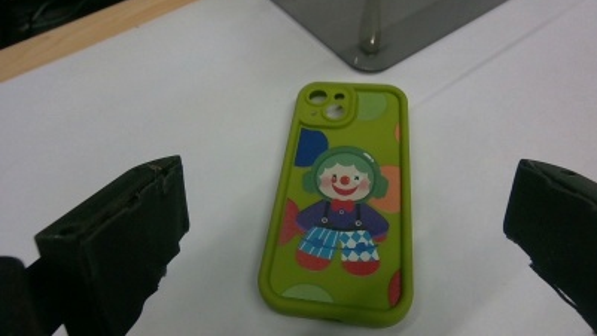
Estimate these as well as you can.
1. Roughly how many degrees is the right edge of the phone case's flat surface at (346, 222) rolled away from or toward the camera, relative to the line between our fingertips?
toward the camera by 4 degrees
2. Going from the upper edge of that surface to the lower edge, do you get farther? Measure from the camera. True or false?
false
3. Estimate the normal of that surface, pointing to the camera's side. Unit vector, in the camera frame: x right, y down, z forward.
x=-0.12, y=-0.52, z=-0.85
